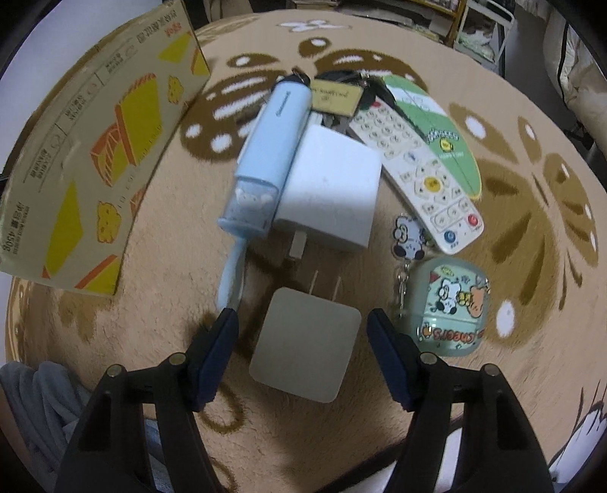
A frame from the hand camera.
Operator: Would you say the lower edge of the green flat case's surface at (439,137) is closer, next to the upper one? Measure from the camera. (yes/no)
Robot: Yes
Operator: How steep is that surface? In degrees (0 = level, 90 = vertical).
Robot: 2°
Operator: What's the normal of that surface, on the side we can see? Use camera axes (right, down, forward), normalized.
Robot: [-0.08, -0.28, -0.96]
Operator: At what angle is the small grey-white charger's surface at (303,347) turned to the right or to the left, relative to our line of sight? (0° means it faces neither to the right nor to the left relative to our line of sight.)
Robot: 3° left
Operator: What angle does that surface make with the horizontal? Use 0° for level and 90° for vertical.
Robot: 3°
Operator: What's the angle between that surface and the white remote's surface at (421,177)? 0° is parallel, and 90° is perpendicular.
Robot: 6°
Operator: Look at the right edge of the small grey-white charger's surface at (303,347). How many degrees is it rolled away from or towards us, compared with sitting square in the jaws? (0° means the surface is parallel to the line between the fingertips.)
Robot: 3° towards
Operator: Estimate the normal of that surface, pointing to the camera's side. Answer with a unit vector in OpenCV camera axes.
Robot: [-0.05, -0.32, -0.95]
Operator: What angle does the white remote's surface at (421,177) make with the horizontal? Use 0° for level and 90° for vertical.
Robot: 6°
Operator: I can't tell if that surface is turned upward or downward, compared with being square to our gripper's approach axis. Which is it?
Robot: Up
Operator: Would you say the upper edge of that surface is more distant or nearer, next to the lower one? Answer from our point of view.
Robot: More distant
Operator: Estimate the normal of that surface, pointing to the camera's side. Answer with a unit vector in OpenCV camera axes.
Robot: [-0.14, -0.26, -0.96]
